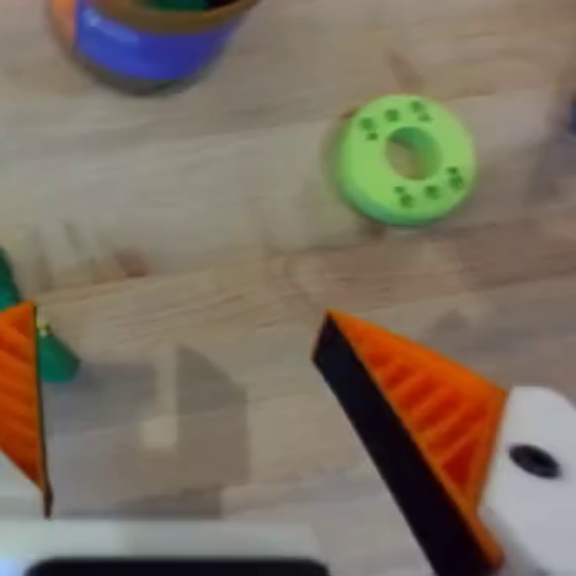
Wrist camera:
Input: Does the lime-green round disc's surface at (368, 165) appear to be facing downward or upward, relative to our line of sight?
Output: up
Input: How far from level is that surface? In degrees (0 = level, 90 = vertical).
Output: 1°
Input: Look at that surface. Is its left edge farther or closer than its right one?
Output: closer
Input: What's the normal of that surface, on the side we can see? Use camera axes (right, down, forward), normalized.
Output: [0.41, -0.21, -0.89]
